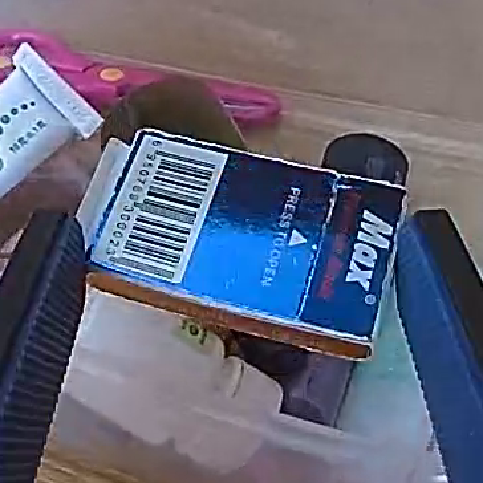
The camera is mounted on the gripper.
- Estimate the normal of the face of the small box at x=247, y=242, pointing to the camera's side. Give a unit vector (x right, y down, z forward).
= [-0.05, -0.41, -0.91]
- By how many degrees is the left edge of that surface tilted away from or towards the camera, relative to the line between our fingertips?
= 4 deg away from the camera
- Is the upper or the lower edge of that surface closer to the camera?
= the lower edge
